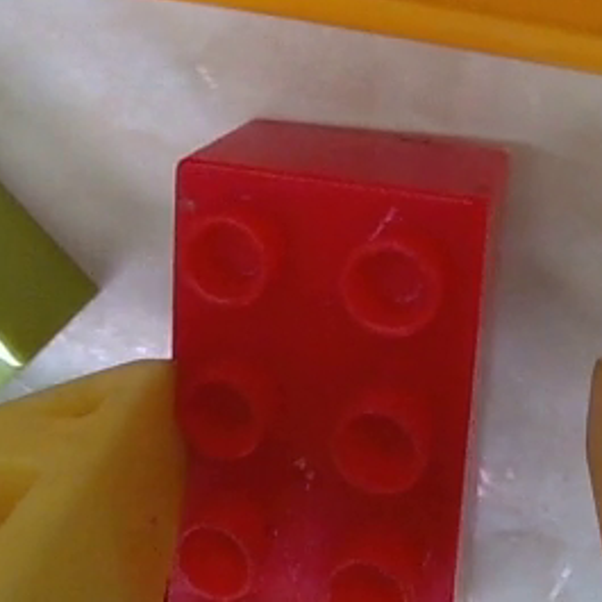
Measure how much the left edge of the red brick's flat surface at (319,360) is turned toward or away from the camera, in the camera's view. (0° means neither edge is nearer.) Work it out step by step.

Normal (right, down, forward): (-0.24, 0.34, -0.91)
Result: Away by 14 deg.

